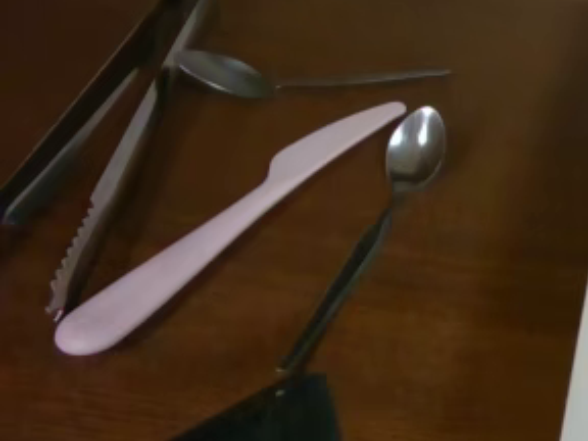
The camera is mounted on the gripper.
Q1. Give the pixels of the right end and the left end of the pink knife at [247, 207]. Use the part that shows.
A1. [390, 90] and [67, 354]

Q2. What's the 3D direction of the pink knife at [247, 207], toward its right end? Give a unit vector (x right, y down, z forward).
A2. [0.62, -0.62, 0.48]

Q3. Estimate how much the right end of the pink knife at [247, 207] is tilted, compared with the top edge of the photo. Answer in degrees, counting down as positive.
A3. -39

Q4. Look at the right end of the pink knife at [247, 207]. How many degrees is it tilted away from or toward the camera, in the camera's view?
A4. 29 degrees away from the camera

